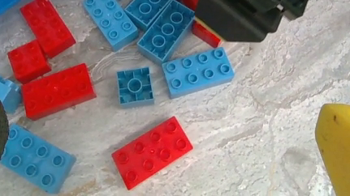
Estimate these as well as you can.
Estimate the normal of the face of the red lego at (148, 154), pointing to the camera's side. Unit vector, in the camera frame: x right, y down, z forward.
(0.03, -0.23, -0.97)
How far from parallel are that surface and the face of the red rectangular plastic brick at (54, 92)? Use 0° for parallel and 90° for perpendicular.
2°
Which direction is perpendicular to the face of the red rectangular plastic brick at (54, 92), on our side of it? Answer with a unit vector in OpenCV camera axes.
(0.07, -0.22, -0.97)
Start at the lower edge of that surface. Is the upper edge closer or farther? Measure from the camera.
farther
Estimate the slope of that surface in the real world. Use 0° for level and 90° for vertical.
2°
